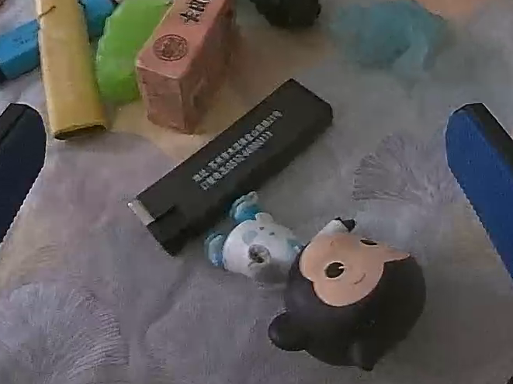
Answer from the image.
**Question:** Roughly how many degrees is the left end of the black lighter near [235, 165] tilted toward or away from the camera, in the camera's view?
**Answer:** Toward the camera by 16 degrees

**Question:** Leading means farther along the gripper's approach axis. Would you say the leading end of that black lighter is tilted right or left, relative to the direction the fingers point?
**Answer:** Right

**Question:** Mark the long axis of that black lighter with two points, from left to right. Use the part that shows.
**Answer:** [150, 234] and [317, 91]

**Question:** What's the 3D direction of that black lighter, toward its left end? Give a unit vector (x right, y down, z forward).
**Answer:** [-0.70, 0.66, -0.25]

